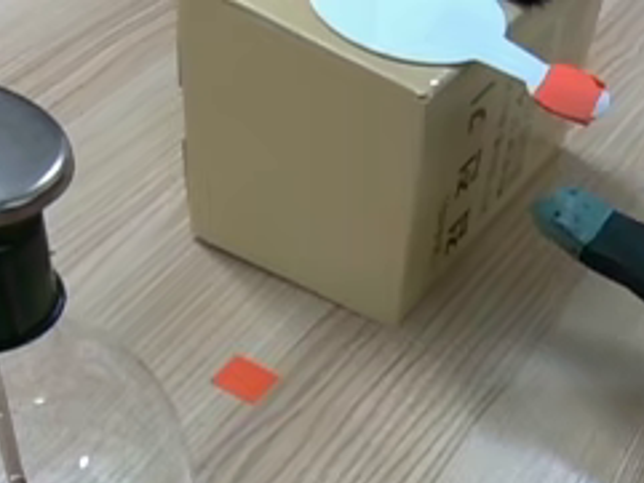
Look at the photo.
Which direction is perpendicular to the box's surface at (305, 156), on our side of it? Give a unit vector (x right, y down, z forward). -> x=-0.52, y=0.47, z=-0.71
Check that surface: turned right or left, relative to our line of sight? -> Left.
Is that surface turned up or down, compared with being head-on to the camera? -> Down.
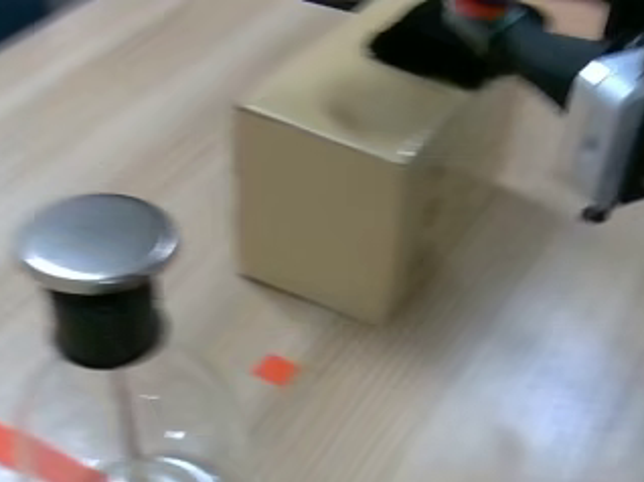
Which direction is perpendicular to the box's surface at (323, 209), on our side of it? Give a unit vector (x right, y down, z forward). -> x=-0.50, y=0.47, z=-0.73
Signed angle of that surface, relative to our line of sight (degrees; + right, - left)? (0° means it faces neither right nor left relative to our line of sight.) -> -34
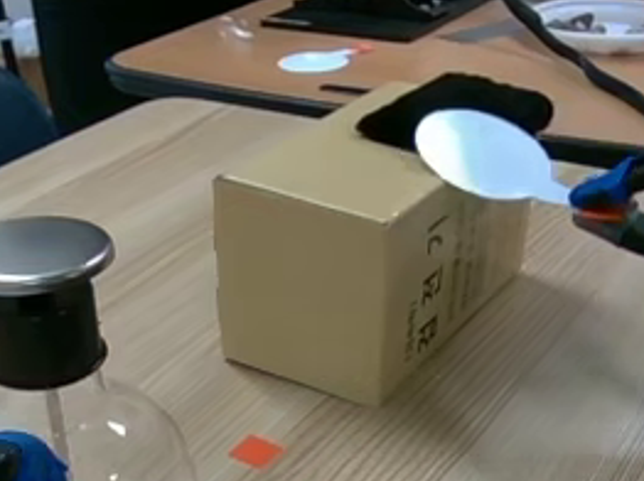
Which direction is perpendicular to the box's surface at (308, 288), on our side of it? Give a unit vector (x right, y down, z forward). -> x=-0.53, y=0.35, z=-0.77
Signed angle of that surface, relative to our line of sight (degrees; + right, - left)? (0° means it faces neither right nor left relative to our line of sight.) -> -36
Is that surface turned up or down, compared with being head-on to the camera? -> Down.
